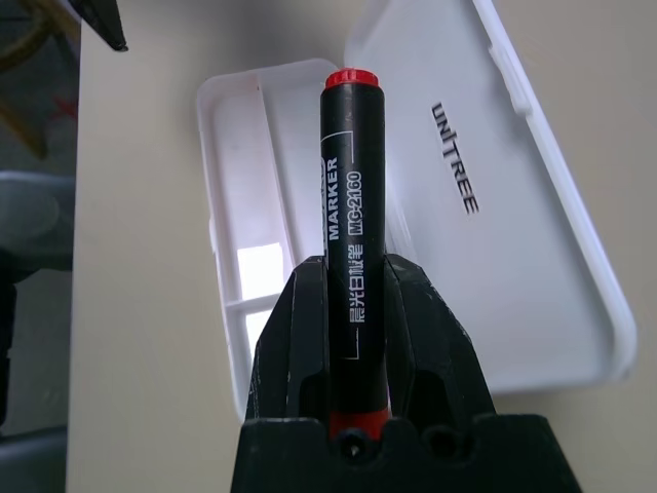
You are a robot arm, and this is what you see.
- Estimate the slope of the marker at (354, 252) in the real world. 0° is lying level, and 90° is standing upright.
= 14°
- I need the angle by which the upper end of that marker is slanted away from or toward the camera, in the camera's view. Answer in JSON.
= {"direction": "away", "degrees": 4}
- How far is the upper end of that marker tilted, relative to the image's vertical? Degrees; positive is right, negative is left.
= -3
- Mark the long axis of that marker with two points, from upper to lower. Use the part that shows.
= (346, 69) and (362, 438)
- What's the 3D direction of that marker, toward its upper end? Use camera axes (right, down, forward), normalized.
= (-0.04, -1.00, 0.07)
